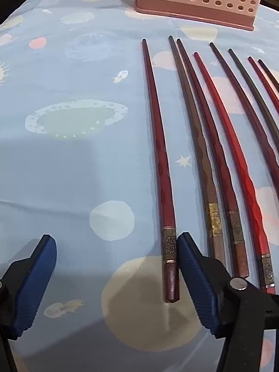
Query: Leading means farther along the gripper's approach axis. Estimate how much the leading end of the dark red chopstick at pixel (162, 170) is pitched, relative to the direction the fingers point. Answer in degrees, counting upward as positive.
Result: 44
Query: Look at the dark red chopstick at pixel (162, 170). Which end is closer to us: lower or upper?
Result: The lower end
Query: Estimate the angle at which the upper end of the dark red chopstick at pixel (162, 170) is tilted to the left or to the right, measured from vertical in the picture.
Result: 6 degrees to the left
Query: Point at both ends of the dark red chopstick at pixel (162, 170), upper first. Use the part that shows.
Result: (143, 39) and (171, 302)
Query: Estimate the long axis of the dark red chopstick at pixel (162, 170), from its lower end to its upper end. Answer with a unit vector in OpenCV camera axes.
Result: [-0.04, -0.89, 0.46]
